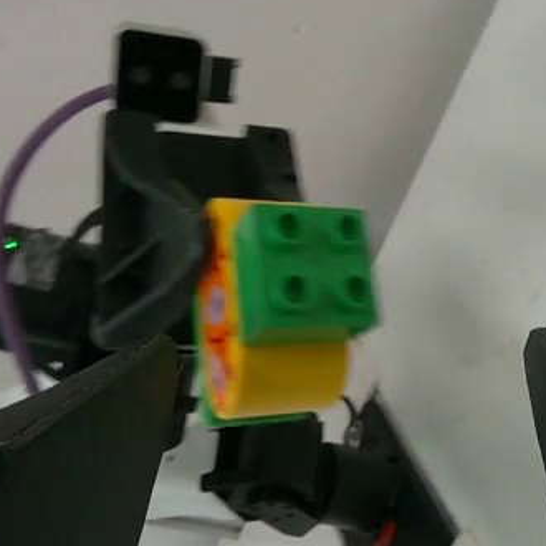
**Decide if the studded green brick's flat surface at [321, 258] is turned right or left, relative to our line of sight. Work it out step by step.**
Normal (right, down, forward): [0.26, -0.14, -0.96]
Result: Right

